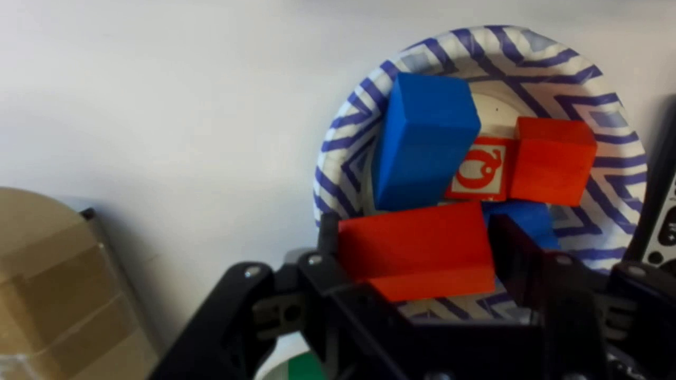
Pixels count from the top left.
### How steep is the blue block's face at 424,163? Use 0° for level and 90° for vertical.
31°.

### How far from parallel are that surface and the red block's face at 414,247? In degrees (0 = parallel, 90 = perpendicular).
75°.

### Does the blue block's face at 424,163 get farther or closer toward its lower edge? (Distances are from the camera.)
Farther.

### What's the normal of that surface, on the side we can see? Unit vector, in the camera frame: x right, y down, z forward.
(0.01, 0.71, -0.70)

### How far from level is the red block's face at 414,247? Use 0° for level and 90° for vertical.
44°.

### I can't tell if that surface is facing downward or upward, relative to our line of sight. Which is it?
Upward.

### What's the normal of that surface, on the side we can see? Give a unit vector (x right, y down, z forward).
(-0.16, -0.49, -0.86)

